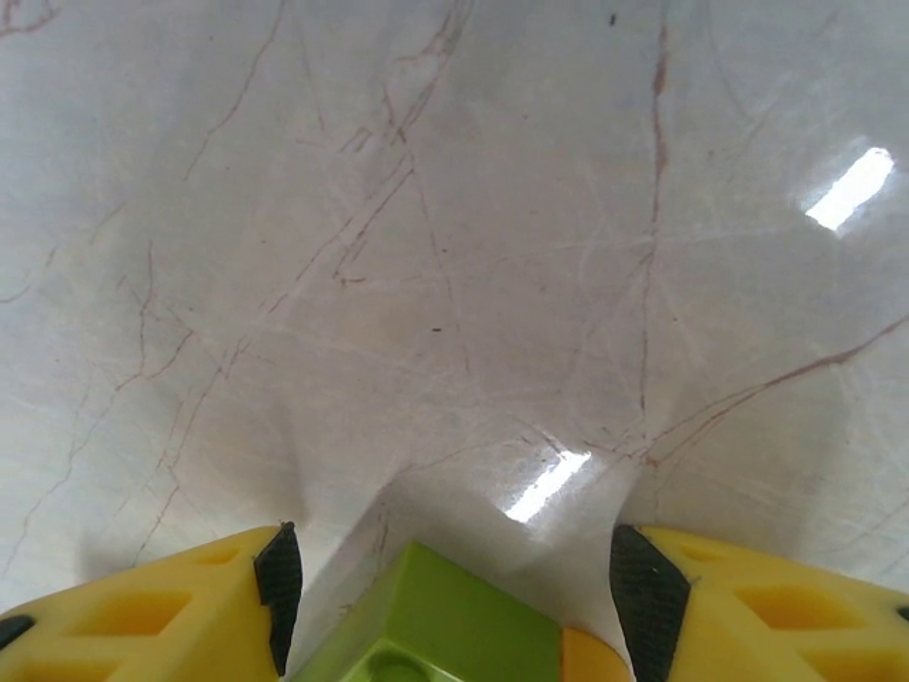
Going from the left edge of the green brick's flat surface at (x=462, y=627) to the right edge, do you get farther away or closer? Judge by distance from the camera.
farther away
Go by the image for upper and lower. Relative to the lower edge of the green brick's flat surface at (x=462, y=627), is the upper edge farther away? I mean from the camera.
yes
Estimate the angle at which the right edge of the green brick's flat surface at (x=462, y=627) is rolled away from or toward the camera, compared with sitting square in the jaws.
away from the camera by 30 deg
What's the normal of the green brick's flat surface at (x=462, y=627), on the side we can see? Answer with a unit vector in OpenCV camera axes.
(0.50, -0.73, -0.46)
